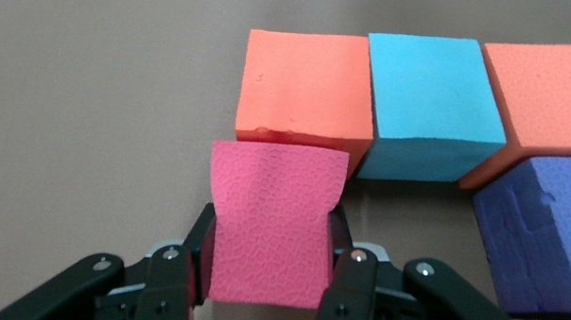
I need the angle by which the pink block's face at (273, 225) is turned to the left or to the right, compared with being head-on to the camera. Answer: 0 deg.
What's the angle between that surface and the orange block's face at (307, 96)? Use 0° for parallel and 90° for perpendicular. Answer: 6 deg.
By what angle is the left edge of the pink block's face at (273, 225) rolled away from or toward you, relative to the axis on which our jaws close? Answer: Toward by 4 deg.
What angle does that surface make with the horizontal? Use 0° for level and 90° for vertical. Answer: 4 deg.
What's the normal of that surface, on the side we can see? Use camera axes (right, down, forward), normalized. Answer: x=0.03, y=-0.28, z=-0.96
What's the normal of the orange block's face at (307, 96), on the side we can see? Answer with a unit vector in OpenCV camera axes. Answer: x=0.03, y=-0.37, z=-0.93
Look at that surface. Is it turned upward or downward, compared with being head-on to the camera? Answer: Up.
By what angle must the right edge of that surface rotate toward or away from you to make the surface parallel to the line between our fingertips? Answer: Turn it toward me by 4 deg.
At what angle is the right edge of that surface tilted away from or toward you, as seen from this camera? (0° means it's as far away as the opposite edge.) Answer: Away by 5 deg.
